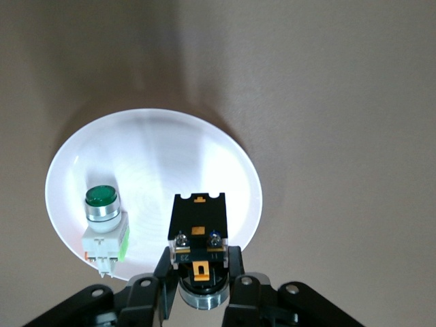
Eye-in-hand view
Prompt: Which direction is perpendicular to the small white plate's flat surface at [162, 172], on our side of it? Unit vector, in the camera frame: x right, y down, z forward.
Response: [0.06, 0.47, -0.88]

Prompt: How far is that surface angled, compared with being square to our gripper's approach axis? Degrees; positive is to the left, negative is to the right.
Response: -3

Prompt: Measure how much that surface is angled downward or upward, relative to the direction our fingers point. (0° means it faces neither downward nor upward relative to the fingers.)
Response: Downward by 22 degrees.

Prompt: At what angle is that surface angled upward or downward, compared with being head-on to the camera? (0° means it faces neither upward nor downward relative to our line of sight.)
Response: Downward by 30 degrees.

